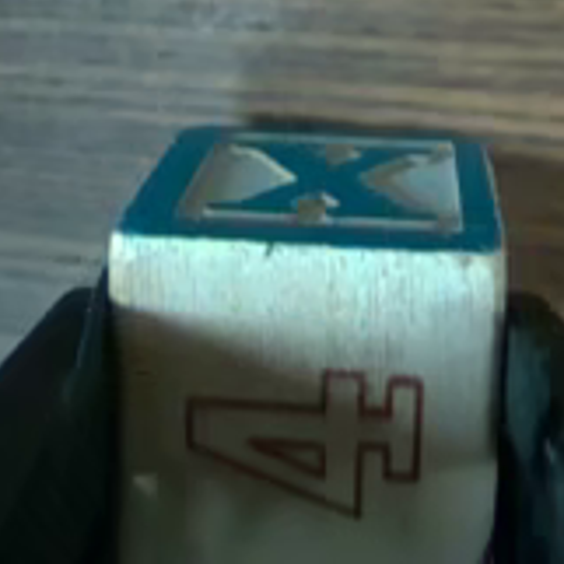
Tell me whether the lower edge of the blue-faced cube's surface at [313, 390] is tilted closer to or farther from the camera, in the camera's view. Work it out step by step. Normal (right, down, forward): [-0.14, 0.38, -0.91]
Result: Farther from the camera.
